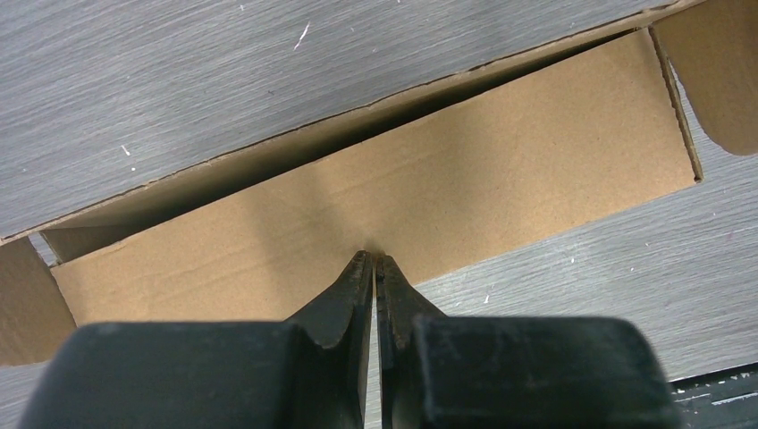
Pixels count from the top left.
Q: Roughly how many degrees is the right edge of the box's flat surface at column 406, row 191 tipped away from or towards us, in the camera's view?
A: 0 deg
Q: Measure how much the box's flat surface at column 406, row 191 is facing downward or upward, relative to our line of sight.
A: 4 deg downward
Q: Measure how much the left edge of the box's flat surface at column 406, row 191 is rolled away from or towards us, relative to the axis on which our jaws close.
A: 4 deg away from us
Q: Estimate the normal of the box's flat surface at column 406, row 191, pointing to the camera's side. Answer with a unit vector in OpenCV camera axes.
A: x=-0.06, y=0.13, z=-0.99
